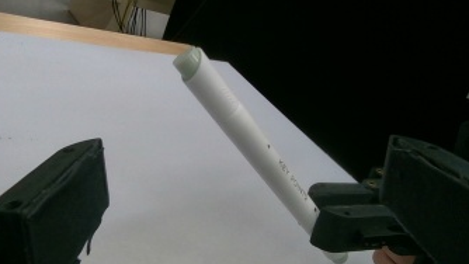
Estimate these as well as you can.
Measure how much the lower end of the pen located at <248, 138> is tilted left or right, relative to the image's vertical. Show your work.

Ends: lower <318, 228>; upper <182, 53>
Result: Right by 38°.

